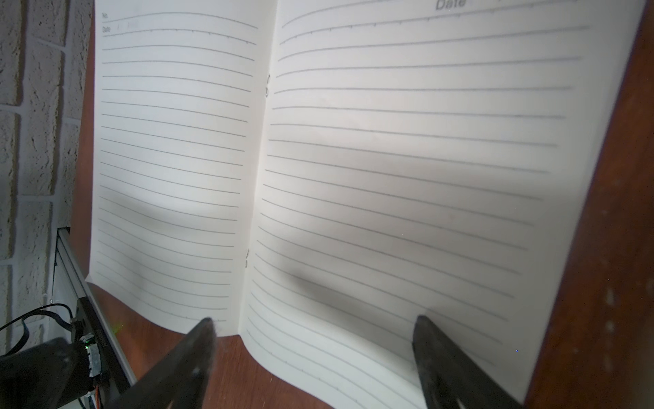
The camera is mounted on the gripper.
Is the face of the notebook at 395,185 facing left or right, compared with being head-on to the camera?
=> left
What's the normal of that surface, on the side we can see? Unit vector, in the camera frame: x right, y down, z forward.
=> [-0.48, 0.04, -0.88]
